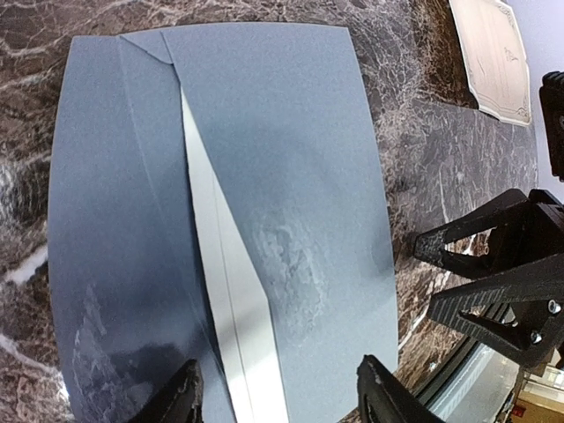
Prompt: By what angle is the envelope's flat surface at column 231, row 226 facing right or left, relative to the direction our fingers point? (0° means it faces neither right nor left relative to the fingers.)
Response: 34° right

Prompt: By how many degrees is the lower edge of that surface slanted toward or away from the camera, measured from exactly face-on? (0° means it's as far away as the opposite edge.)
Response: 7° away

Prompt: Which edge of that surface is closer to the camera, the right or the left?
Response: Left

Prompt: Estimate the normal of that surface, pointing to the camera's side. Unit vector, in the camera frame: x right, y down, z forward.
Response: [0.55, 0.06, -0.84]

